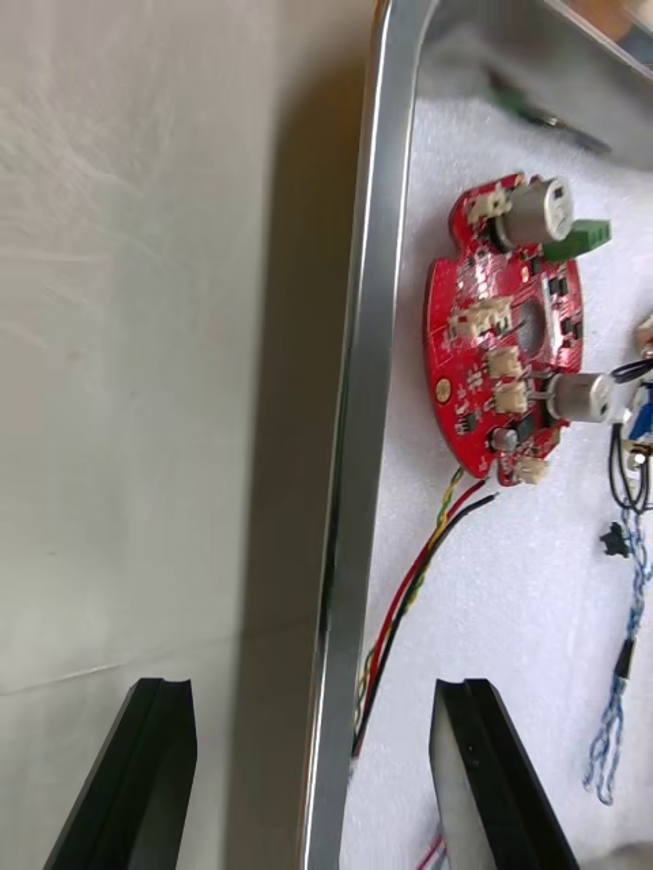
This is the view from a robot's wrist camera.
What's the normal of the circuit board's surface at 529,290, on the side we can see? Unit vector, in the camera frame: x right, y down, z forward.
x=0.65, y=0.14, z=-0.74

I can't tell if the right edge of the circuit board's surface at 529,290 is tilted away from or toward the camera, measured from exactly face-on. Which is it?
away from the camera

